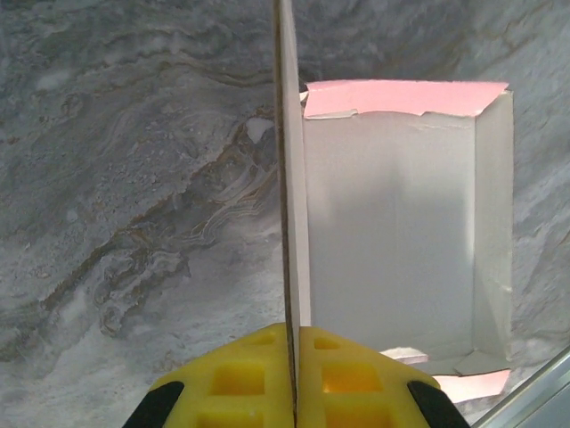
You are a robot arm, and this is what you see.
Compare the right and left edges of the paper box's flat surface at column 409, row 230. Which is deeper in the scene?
right
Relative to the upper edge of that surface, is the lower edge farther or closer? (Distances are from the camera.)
farther
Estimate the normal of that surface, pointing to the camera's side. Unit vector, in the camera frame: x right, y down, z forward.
[0.08, 0.10, -0.99]
